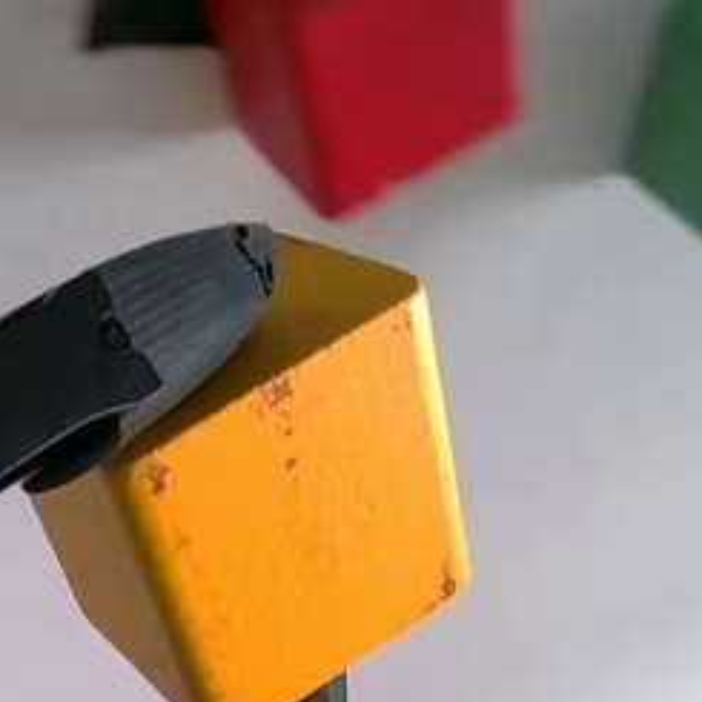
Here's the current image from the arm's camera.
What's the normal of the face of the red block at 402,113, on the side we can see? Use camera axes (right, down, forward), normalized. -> [0.40, 0.58, -0.71]
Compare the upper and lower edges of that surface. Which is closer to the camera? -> upper
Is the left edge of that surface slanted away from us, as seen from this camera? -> nope
